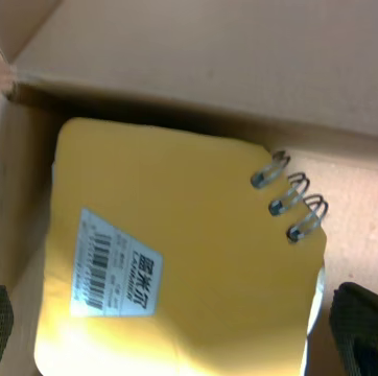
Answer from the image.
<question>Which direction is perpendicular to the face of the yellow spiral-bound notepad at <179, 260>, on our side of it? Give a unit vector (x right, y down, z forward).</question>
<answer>(-0.05, -0.04, -1.00)</answer>
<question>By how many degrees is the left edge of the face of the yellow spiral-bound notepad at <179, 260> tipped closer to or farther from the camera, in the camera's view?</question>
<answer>5° farther from the camera</answer>
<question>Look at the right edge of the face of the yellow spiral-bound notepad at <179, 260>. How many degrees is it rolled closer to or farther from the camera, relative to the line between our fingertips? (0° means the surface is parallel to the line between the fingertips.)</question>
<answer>6° closer to the camera</answer>
